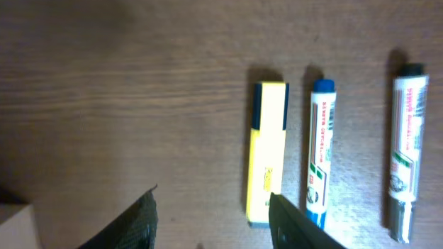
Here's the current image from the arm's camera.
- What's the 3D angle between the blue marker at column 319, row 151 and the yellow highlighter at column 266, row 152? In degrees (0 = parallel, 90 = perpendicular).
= 5 deg
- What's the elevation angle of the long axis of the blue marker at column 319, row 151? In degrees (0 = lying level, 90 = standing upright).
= 0 deg
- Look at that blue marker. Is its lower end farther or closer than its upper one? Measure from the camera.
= farther
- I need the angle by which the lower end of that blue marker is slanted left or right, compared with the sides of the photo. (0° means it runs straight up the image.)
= left by 4 deg
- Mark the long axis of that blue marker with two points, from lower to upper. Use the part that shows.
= column 314, row 227 and column 324, row 79
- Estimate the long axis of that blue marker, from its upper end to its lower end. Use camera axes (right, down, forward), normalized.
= x=0.05, y=0.96, z=0.26
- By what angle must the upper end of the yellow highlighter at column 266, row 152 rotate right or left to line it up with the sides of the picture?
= turn it left by 6 deg
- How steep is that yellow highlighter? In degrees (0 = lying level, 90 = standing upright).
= 2 deg
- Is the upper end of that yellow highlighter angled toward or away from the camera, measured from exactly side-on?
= toward the camera
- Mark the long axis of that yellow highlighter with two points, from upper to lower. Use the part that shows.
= column 273, row 82 and column 259, row 227
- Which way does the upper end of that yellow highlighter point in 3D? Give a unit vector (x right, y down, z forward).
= x=0.04, y=-0.96, z=-0.28
